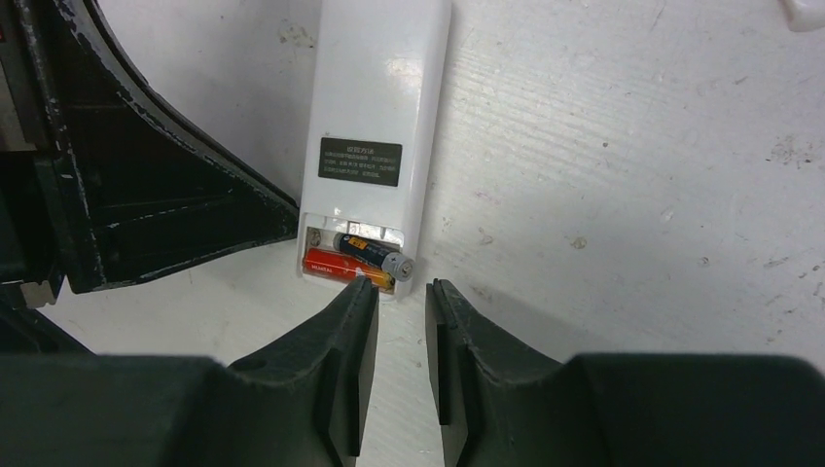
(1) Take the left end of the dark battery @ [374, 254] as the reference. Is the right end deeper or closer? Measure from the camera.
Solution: Closer.
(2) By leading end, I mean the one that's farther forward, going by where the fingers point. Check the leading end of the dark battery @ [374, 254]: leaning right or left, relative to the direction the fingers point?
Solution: Left.
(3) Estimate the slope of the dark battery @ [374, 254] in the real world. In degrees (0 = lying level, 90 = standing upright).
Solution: 7°.
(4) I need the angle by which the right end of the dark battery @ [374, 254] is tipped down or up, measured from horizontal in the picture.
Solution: Down by 23°.
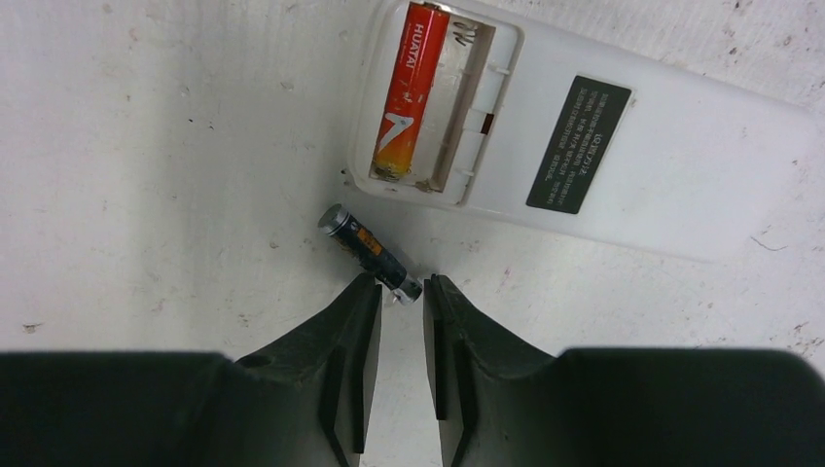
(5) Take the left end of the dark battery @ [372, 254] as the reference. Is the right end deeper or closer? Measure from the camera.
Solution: Deeper.
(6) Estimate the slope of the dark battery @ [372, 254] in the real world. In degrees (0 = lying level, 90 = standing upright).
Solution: 3°.
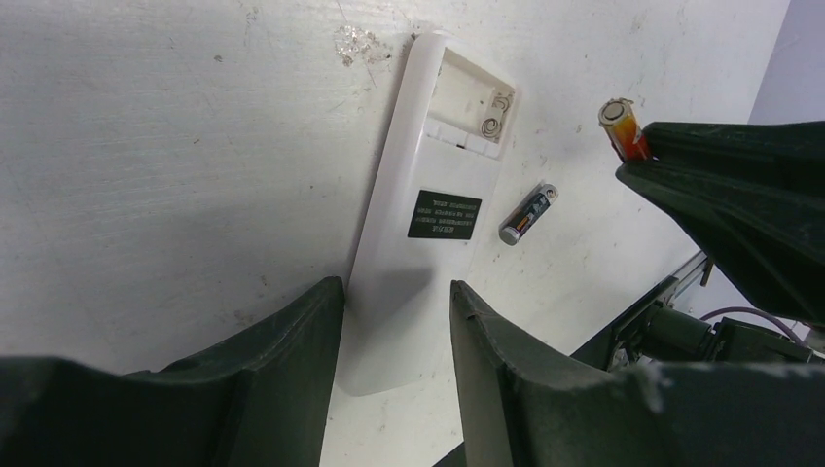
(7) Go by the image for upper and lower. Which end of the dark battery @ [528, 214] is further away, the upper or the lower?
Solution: Upper.
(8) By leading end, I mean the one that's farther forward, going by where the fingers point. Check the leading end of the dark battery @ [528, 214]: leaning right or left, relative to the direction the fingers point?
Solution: Right.
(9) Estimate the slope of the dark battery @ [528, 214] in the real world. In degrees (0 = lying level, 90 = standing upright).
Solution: 0°.
